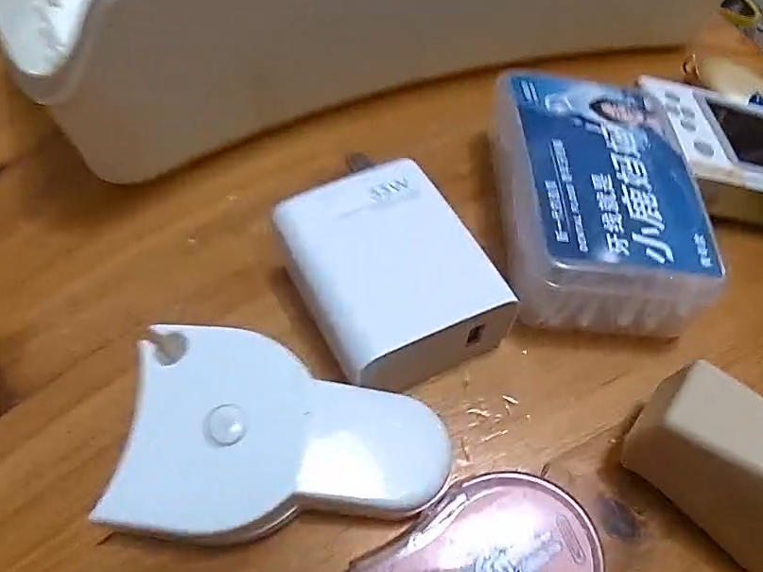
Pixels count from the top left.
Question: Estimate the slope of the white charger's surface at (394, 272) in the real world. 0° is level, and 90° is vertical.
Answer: 1°

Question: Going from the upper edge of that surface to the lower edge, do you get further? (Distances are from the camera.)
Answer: no

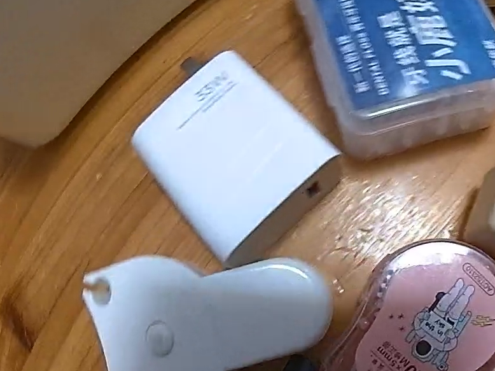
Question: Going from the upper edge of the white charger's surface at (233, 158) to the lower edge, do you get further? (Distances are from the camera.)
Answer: no

